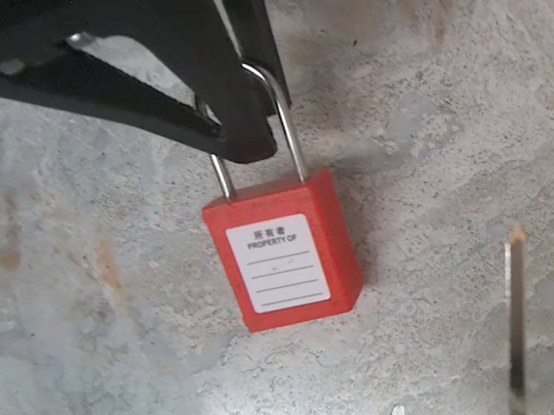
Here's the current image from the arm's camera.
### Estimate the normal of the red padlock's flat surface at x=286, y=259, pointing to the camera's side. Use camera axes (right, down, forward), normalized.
[-0.41, 0.13, -0.90]

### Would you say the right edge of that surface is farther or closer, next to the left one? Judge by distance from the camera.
closer

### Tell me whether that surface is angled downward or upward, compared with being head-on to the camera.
down

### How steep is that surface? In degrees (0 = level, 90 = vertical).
12°

